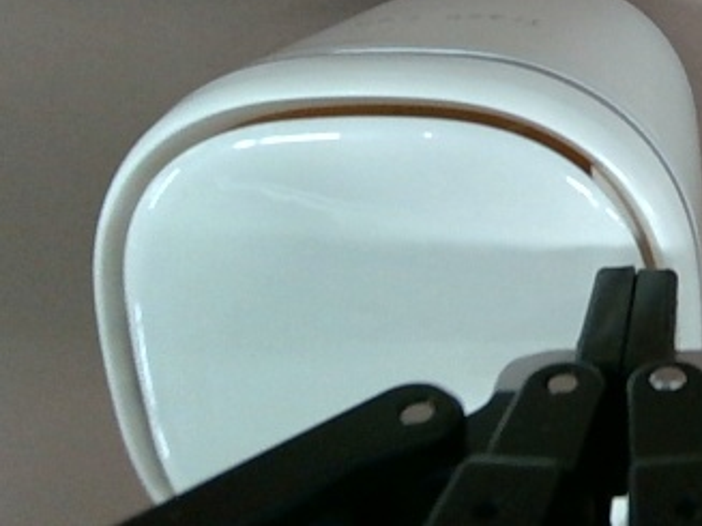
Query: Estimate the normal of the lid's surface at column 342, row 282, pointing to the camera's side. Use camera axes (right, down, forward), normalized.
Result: x=-0.38, y=0.48, z=-0.79
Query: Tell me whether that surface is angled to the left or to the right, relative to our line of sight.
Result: left
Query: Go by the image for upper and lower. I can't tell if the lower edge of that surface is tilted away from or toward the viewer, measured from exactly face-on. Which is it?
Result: away
